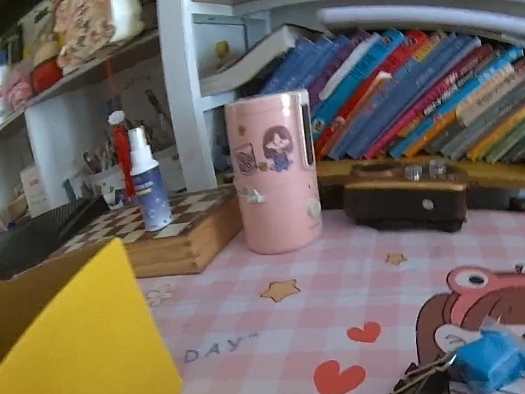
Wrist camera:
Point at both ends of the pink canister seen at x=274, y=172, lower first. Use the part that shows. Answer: x=287, y=252 and x=266, y=93
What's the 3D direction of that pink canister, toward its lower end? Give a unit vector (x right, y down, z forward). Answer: (0.19, 0.94, 0.28)
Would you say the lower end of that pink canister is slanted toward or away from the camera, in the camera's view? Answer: away
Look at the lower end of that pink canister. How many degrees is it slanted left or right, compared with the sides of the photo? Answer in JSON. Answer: {"direction": "right", "degrees": 8}
